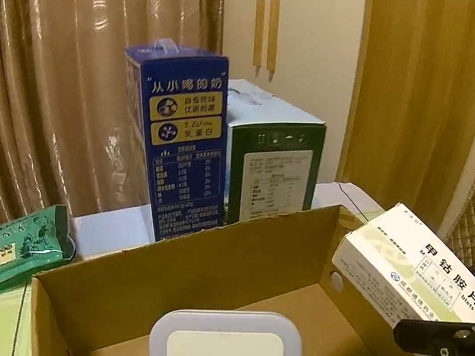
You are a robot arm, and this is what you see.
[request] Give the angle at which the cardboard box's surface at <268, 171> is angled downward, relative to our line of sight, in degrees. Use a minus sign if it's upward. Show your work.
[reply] Normal (right, down, forward): x=0.33, y=0.44, z=-0.84
Result: 28
